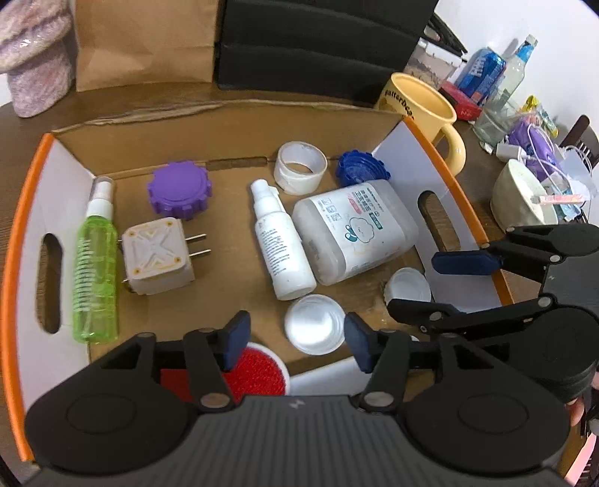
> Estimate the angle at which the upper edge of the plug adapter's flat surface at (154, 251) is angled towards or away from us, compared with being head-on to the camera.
25 deg away
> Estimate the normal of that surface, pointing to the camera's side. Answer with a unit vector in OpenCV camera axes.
x=0.26, y=-0.44, z=-0.86
